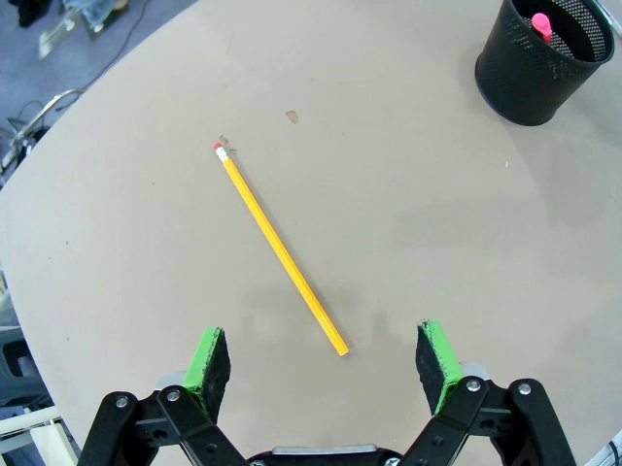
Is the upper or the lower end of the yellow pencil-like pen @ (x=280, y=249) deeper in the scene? the upper end
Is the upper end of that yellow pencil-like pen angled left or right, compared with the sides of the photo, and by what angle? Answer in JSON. {"direction": "left", "degrees": 32}
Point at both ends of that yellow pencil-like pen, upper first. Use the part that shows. (x=216, y=143) and (x=346, y=354)
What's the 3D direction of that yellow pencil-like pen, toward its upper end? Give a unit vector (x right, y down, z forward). [-0.53, -0.83, 0.18]
